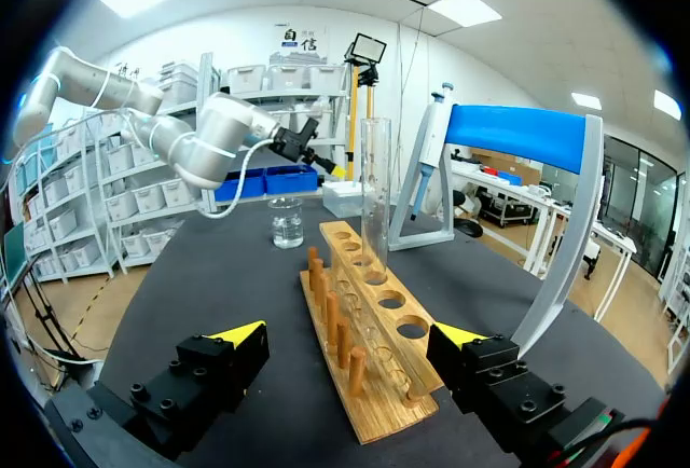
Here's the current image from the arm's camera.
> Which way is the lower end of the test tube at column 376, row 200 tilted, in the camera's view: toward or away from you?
away
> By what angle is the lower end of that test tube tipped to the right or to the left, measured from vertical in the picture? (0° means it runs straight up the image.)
0°
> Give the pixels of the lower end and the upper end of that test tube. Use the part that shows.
column 374, row 283 and column 375, row 117
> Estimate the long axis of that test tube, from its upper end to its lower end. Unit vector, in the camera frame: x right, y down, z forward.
(0.04, 0.91, 0.42)
